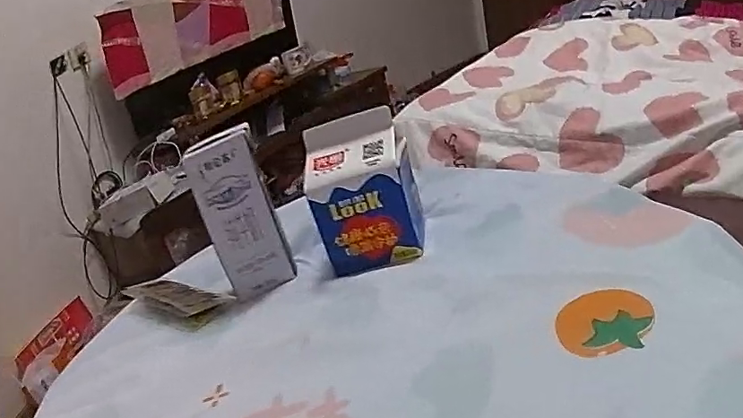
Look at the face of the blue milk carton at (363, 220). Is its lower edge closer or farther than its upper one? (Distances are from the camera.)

farther

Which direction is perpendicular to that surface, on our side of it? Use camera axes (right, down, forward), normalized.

(-0.07, 0.39, -0.92)

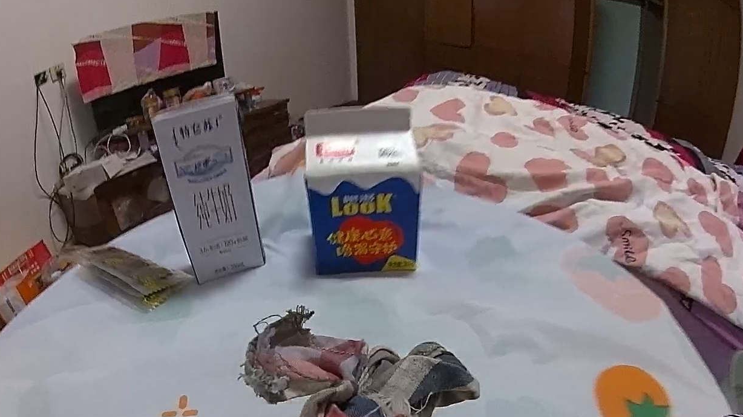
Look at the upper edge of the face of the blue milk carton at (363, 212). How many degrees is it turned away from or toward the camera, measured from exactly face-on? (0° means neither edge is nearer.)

24° toward

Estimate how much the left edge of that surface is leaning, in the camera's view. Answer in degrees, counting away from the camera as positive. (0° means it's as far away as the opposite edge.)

-7

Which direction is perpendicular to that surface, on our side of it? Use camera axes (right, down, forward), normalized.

(0.13, 0.39, -0.91)

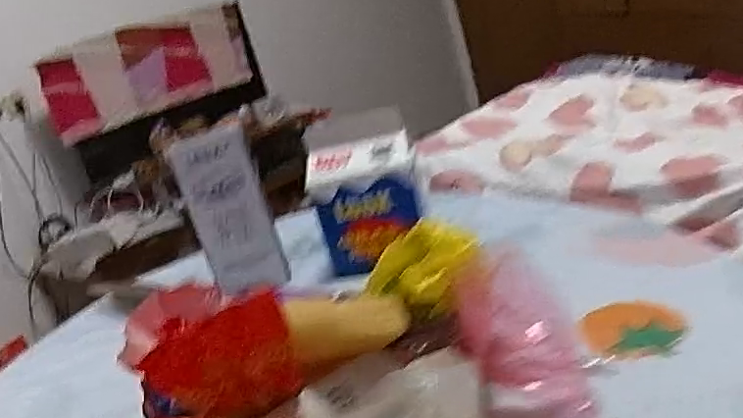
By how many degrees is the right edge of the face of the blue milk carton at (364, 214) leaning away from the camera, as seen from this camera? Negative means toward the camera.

-5

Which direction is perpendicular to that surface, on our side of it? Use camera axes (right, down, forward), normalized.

(-0.07, 0.26, -0.96)

